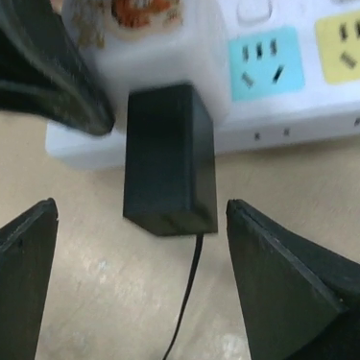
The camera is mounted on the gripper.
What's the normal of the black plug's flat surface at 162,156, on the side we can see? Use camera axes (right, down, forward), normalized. x=-0.27, y=-0.32, z=-0.91
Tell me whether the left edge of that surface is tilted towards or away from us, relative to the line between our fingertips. Away.
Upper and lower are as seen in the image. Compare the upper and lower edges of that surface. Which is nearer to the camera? Lower.
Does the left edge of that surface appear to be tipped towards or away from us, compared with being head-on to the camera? Away.
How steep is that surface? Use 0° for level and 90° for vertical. 13 degrees.
